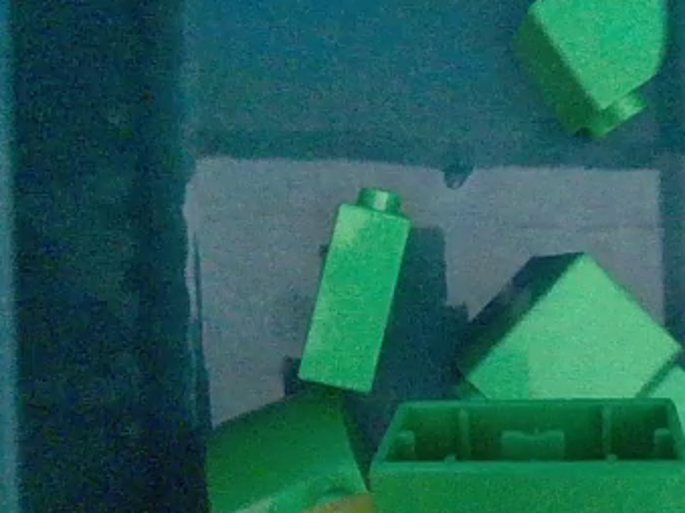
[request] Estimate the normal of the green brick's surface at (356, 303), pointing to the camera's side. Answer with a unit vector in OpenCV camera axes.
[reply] x=-0.07, y=-0.07, z=-0.99
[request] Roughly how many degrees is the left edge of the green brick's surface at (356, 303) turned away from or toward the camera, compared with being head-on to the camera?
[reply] Away from the camera by 3°.
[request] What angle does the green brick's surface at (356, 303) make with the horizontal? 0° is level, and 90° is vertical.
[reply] 4°.
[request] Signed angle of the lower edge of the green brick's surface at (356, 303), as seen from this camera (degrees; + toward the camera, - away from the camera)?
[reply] 1
